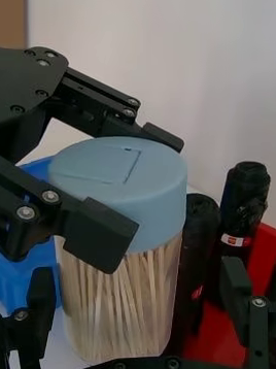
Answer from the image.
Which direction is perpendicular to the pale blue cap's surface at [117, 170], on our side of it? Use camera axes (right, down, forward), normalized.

(0.03, -0.82, -0.57)

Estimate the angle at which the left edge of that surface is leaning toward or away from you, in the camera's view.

0 deg.

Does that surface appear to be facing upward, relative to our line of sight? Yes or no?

Yes.

